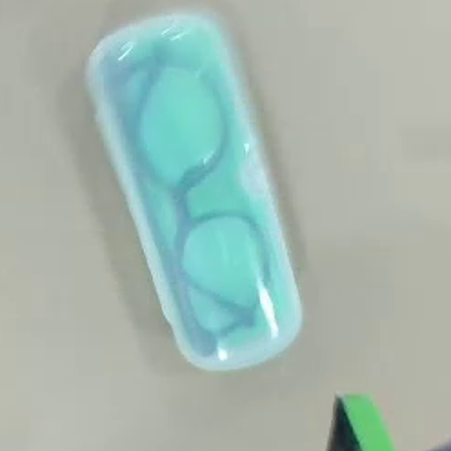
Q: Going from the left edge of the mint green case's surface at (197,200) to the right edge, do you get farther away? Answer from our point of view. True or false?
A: true
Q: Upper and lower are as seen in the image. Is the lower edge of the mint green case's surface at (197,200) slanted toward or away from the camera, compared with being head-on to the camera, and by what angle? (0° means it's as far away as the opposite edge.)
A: 8° away
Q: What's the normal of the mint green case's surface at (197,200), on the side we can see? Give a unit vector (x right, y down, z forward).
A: x=0.21, y=0.18, z=-0.96
